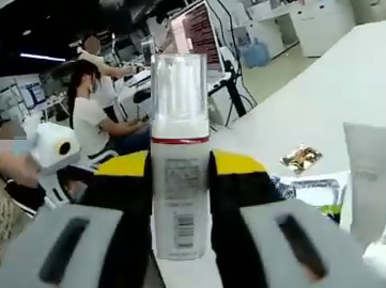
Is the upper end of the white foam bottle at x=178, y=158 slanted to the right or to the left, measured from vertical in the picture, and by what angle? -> to the left by 2 deg
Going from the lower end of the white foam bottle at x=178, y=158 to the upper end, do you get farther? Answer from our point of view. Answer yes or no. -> no
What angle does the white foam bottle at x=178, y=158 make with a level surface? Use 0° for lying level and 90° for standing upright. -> 65 deg
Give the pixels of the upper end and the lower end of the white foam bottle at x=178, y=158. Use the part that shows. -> x=176, y=54 and x=182, y=259
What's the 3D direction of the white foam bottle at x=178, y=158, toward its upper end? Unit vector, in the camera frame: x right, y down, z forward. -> (-0.01, -0.95, -0.30)
